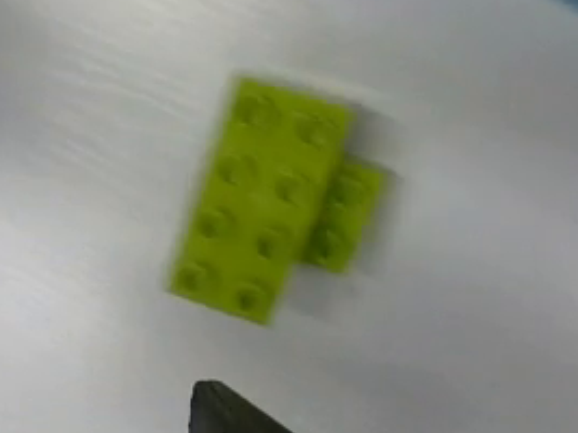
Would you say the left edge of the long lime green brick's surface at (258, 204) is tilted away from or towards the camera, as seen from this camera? away
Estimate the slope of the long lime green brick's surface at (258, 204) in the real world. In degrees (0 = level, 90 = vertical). 6 deg
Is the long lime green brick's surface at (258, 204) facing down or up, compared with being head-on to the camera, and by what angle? down by 5 deg
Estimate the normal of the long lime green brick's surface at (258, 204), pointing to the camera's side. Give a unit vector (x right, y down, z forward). [-0.12, 0.10, -0.99]
